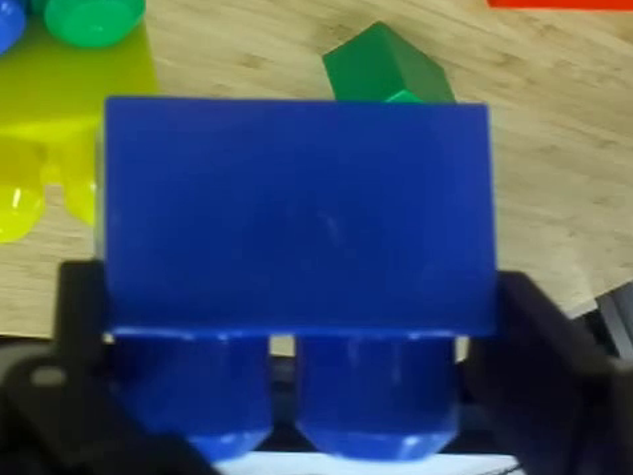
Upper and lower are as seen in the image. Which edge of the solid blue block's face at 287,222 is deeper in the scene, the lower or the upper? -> upper
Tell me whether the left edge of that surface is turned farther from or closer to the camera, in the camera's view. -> closer
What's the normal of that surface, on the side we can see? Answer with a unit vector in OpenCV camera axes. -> (0.22, -0.28, -0.93)
